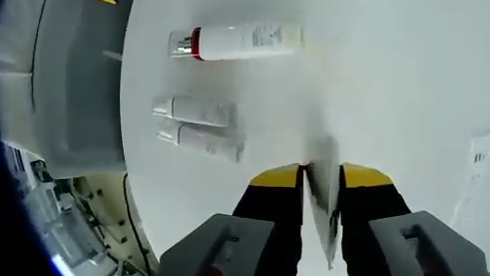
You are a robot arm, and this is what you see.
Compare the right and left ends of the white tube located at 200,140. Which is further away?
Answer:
The left end
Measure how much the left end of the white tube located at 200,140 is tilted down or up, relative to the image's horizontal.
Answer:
17 deg up
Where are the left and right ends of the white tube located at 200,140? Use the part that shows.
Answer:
159,126 and 242,151
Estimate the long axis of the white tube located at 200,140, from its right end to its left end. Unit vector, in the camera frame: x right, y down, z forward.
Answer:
[-0.94, -0.18, 0.28]
